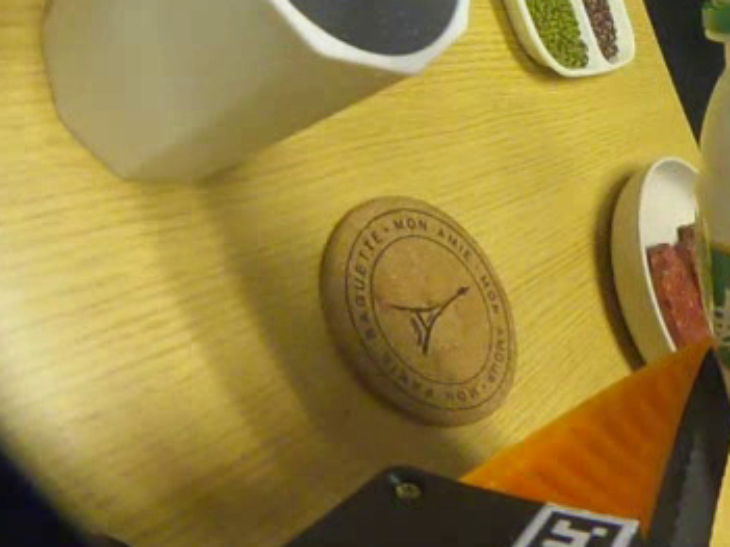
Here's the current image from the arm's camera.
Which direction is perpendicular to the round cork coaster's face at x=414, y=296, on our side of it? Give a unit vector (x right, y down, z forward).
x=0.57, y=-0.28, z=-0.77

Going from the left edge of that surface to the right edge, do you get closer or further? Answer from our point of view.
further

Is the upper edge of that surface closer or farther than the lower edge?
farther

